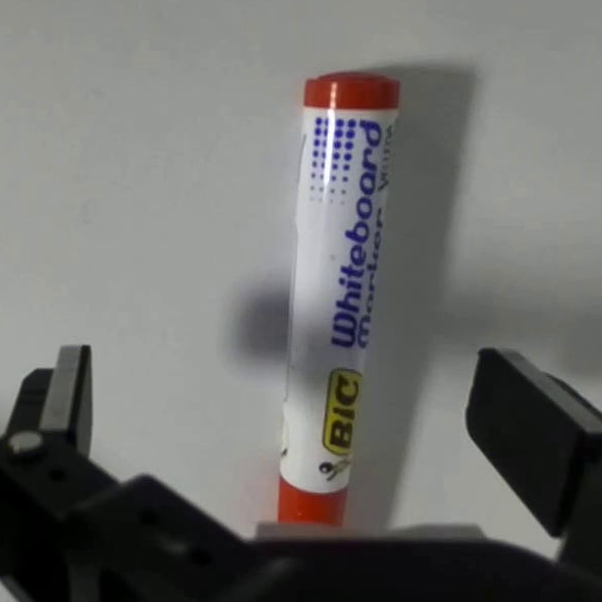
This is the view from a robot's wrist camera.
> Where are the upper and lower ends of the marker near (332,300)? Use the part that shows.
(353,73) and (312,527)
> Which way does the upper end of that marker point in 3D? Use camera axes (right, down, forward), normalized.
(0.07, -0.94, -0.33)
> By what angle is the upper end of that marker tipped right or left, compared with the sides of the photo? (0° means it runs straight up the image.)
5° right
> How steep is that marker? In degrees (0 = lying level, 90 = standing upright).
1°
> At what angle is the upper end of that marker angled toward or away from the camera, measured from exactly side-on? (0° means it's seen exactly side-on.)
21° toward
